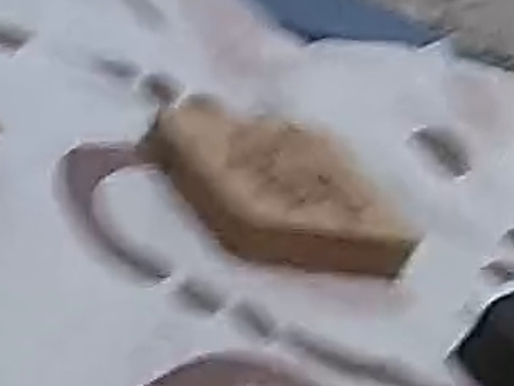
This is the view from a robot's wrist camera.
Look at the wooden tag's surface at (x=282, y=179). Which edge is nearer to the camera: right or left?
Left
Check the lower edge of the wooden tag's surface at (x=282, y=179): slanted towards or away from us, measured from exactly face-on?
Towards
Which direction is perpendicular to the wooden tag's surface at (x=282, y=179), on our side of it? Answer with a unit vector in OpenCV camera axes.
(0.39, -0.82, -0.42)
